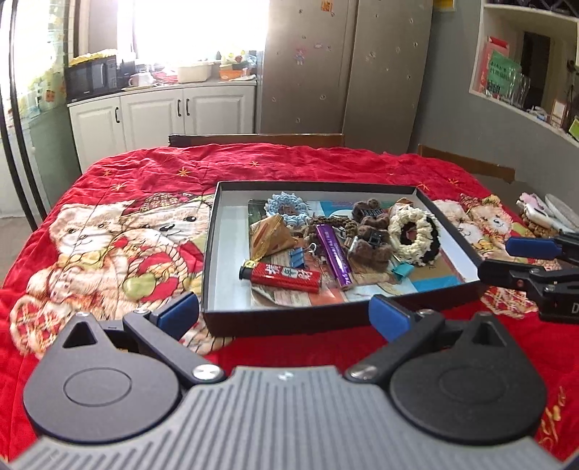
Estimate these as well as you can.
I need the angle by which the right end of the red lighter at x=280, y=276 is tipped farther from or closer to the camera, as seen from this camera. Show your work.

Ends: right x=320, y=283; left x=240, y=268
Axis, left to right (right, down, forward): [0.98, 0.17, -0.05]
Result: Closer by 3 deg.

